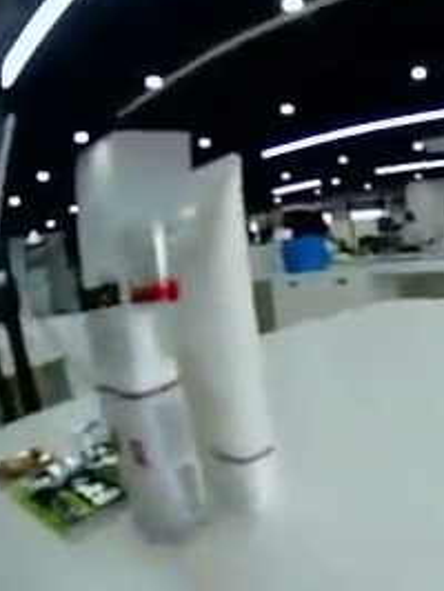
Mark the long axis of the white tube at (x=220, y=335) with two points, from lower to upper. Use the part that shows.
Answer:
(x=244, y=512) and (x=213, y=157)
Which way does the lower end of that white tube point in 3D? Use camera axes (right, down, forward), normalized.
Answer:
(0.08, 0.99, 0.07)
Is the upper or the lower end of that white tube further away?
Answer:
lower
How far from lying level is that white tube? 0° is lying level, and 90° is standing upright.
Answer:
87°
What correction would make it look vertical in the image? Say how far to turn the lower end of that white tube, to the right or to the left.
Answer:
turn it left by 5°
